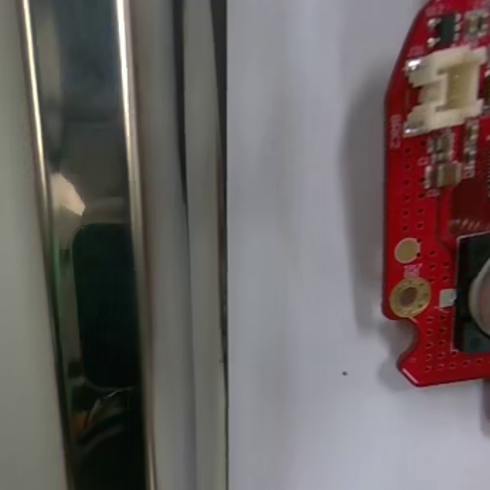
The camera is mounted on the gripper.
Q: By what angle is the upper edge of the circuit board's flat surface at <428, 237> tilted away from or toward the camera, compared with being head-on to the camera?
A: 11° toward.
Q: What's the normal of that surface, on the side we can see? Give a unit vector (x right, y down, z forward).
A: (0.07, 0.16, -0.98)
